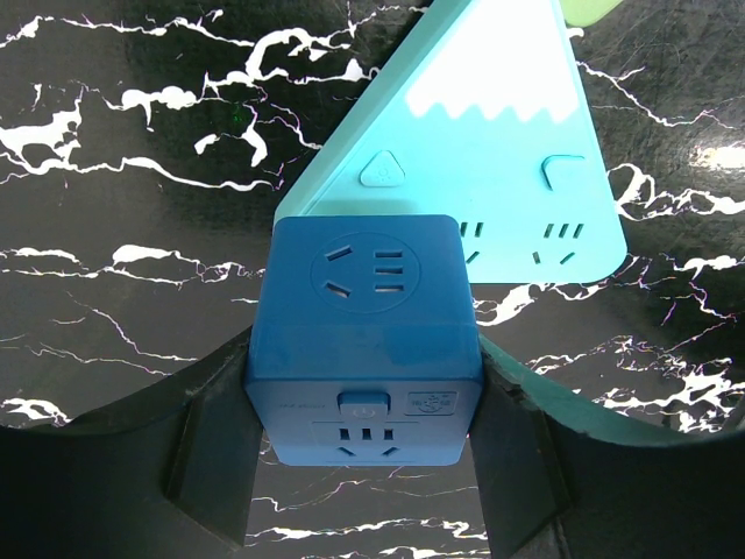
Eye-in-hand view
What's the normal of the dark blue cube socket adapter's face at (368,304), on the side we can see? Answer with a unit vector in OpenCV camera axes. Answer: x=-0.01, y=-0.60, z=-0.80
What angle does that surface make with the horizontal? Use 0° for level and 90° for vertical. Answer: 68 deg
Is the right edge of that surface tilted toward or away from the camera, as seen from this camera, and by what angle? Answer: 1 deg toward
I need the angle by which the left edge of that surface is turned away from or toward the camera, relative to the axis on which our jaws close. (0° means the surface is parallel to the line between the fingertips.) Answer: 1 deg away
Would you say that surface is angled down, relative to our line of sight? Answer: nope
